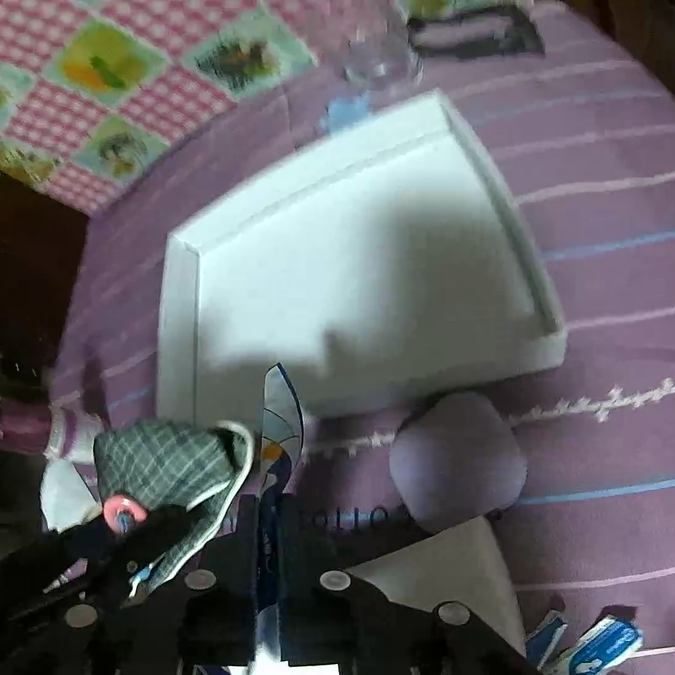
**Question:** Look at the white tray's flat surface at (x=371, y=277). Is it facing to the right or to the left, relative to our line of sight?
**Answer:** To the left.

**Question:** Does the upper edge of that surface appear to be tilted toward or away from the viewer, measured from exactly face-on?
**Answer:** Away from the viewer.

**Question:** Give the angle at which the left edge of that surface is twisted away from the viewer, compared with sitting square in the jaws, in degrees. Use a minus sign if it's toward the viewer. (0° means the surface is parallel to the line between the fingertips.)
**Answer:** 40

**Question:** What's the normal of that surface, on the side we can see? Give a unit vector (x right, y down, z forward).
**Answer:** [-0.48, -0.32, -0.82]

